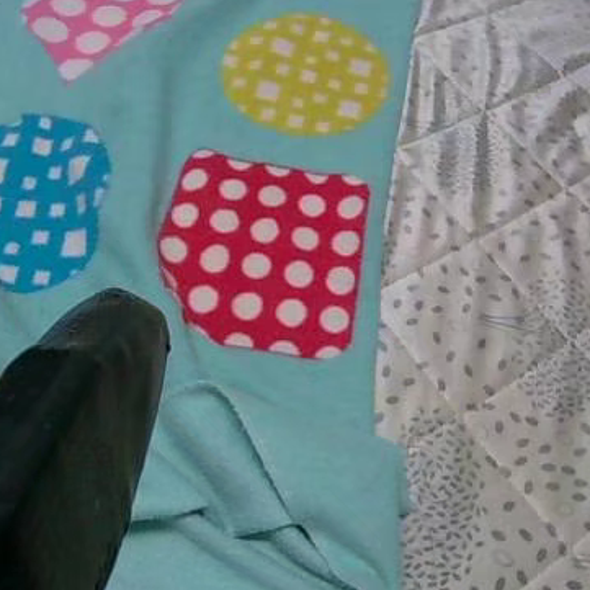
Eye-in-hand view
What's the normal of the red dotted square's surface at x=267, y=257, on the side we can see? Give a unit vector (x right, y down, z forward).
(0.10, -0.47, -0.88)

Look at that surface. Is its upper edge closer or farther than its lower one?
Farther

